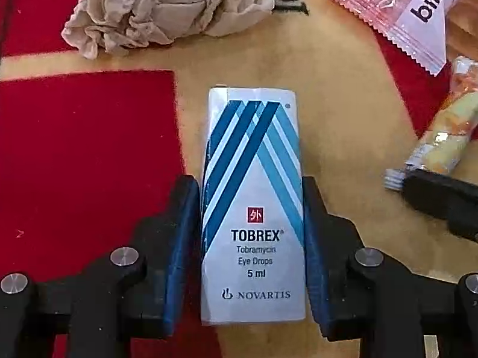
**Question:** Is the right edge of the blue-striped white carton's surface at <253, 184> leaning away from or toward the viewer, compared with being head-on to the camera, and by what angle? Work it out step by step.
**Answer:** Normal (right, down, forward): [0.06, -0.25, -0.97]
Result: 6° away from the viewer.

